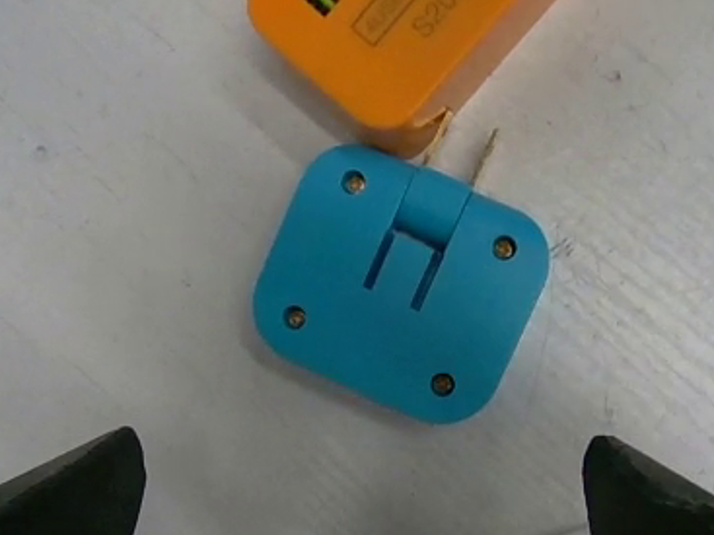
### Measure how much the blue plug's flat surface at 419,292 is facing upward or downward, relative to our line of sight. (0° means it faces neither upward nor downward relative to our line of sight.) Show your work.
Normal (right, down, forward): (-0.15, -0.10, -0.98)
Result: upward by 4 degrees

